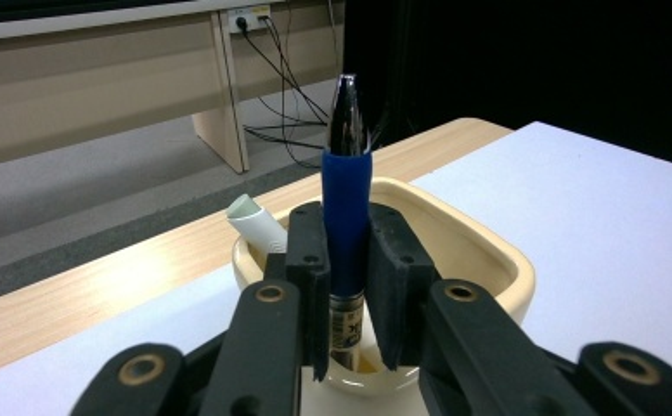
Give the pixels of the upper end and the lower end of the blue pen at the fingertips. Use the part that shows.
(347, 75) and (347, 368)
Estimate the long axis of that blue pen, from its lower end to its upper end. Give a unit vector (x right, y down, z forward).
(-0.01, -0.95, -0.31)
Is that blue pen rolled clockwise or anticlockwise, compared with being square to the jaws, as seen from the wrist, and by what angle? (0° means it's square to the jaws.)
Anticlockwise by 2 deg.
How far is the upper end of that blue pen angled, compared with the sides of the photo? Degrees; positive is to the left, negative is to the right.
0
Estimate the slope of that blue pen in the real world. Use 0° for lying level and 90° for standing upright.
72 deg.
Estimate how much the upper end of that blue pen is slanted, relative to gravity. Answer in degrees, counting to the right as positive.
0
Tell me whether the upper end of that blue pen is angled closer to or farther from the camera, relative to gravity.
Farther.
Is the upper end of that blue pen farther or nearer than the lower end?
Nearer.
